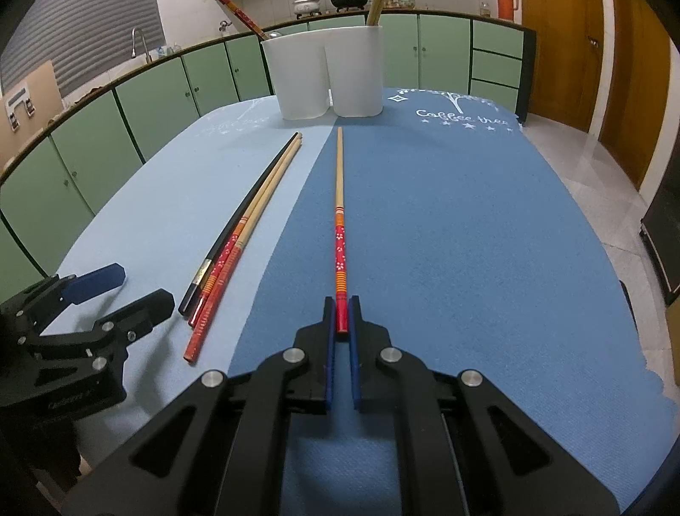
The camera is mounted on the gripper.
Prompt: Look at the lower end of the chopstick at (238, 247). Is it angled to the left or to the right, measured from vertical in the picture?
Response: left

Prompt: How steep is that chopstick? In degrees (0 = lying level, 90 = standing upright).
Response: 0 deg

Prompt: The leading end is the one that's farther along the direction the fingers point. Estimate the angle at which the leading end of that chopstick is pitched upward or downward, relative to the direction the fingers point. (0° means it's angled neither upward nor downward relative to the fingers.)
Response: up by 33 deg

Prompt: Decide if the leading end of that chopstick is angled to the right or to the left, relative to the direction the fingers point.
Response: right

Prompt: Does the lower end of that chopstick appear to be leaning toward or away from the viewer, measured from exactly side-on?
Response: toward

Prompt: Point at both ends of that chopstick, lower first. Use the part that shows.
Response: (189, 362) and (301, 138)

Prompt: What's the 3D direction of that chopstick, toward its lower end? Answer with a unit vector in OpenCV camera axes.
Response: [-0.15, 0.77, -0.62]

